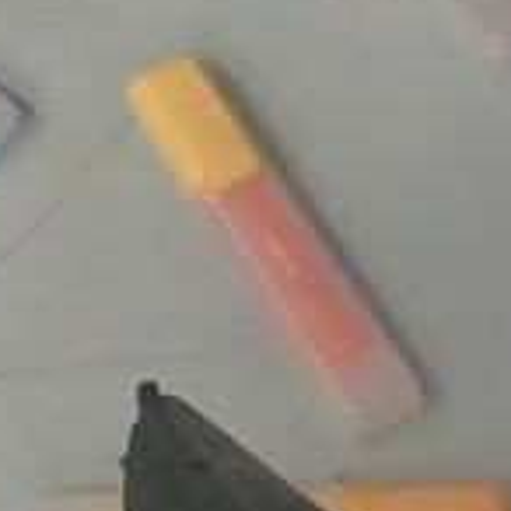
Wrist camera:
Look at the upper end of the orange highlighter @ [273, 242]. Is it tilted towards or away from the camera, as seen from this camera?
Away

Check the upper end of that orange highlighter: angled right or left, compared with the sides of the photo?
Left

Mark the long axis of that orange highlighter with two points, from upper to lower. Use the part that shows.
[150, 69] and [401, 421]

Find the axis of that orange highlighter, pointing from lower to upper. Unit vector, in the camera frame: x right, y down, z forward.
[-0.55, -0.80, 0.26]

